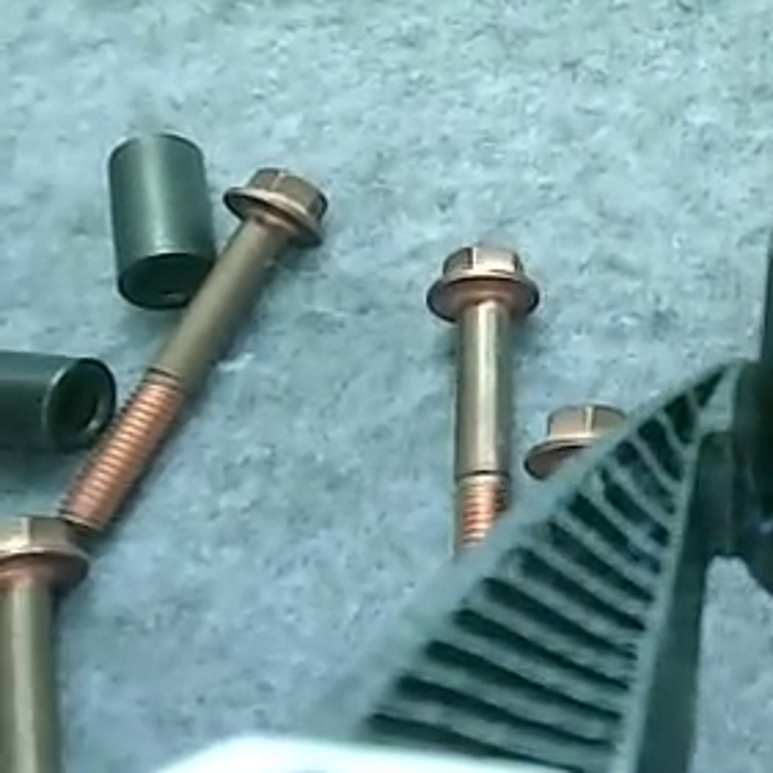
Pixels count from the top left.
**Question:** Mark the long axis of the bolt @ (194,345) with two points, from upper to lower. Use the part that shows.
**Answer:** (301,178) and (79,529)

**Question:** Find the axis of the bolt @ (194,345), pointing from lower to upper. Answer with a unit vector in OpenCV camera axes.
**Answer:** (0.42, -0.88, 0.21)

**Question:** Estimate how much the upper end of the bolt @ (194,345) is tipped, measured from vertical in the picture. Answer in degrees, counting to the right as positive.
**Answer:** 32

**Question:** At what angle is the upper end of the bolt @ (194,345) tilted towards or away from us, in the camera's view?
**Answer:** 11 degrees away

